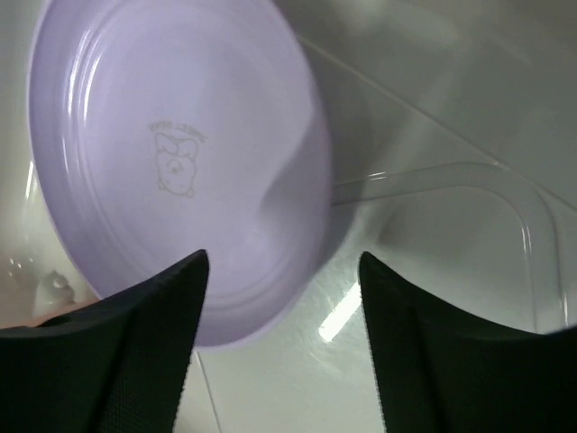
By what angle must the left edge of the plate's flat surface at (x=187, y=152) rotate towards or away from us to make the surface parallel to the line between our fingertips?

Turn it towards us by 26°.

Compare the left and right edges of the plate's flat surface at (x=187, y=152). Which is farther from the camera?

The left edge.

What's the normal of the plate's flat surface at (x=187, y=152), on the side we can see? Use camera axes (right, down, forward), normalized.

[-0.46, 0.24, -0.85]

